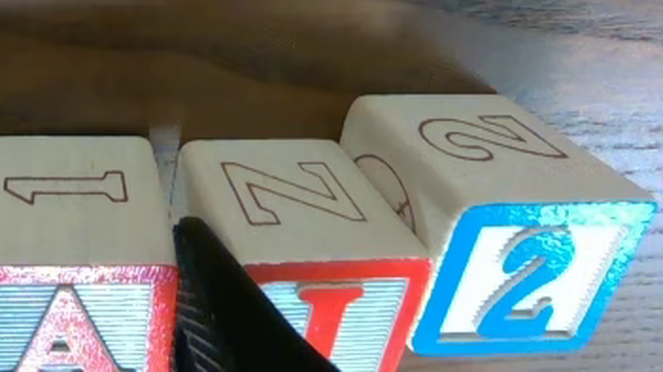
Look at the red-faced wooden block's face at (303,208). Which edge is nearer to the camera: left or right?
the left edge

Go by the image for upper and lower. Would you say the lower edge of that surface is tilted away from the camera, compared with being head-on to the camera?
no

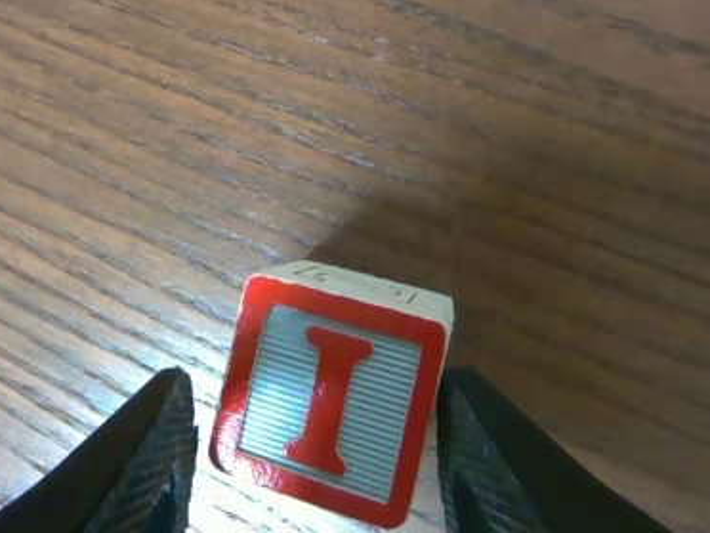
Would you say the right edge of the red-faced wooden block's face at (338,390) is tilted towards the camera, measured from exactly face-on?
yes

